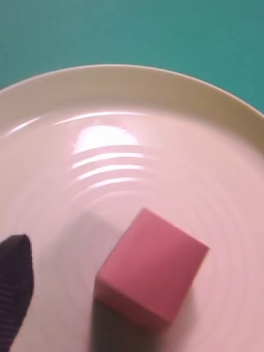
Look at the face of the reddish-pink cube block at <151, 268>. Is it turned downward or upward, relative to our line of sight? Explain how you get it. Normal (right, down, forward): x=0.04, y=-0.48, z=-0.88
Result: Up.
